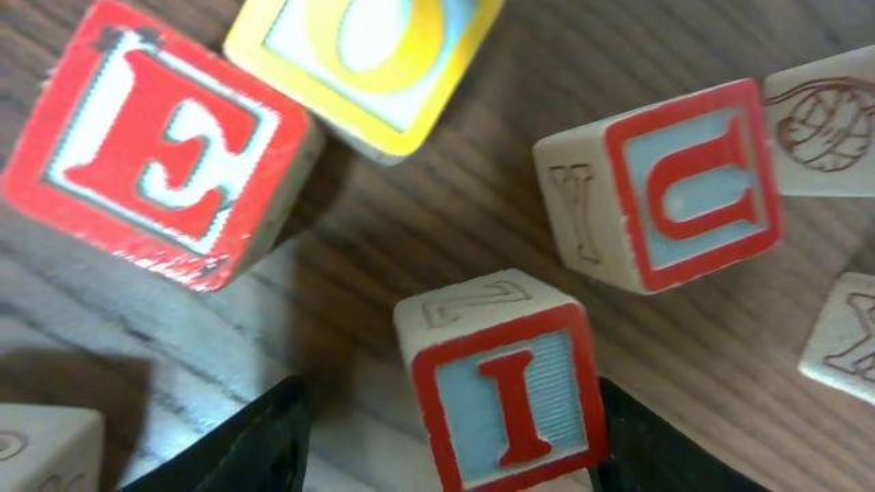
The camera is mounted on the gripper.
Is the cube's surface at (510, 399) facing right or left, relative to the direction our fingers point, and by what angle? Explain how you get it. Normal (right, down, forward): x=0.10, y=0.07, z=-0.99
Fingers: x=0.01, y=-0.44, z=0.90
Result: right by 7°
